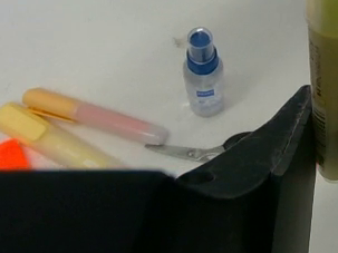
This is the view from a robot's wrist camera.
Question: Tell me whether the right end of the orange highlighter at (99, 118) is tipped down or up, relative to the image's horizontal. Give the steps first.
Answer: Ends: right (166, 139); left (24, 95)
Result: down

